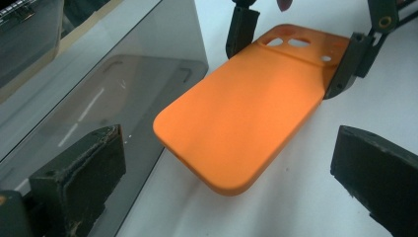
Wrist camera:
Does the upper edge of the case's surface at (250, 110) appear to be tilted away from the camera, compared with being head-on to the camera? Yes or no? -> Yes
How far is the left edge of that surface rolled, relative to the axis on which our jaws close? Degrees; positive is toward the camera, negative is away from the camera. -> -10
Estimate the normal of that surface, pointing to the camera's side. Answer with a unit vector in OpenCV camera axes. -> x=-0.18, y=-0.62, z=-0.76
